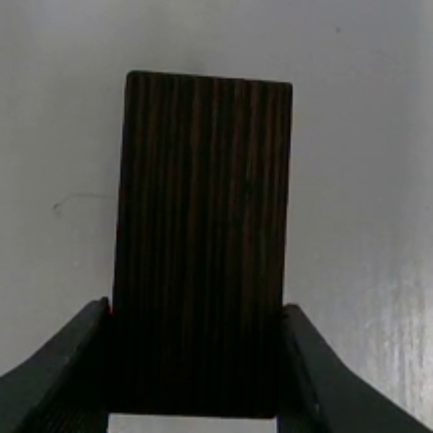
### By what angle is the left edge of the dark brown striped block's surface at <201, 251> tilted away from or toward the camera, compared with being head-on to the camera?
1° toward.

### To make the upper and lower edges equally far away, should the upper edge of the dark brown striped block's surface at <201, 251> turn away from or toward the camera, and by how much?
Turn it 1° toward the camera.

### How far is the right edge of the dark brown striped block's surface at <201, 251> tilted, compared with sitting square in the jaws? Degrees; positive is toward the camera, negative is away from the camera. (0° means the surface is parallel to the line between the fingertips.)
-3

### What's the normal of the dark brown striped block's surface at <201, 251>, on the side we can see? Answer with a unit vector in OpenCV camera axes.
[0.04, -0.06, -1.00]

